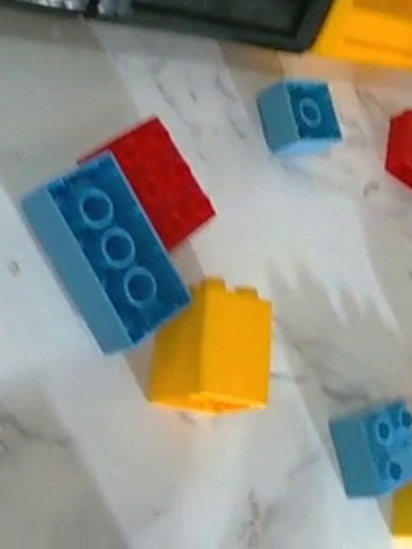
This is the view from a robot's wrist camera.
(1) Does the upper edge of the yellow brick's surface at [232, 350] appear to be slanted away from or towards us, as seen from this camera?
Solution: away from us
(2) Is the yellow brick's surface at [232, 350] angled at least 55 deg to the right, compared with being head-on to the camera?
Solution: no
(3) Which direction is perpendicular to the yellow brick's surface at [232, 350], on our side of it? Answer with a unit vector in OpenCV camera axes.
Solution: x=0.58, y=-0.20, z=-0.79
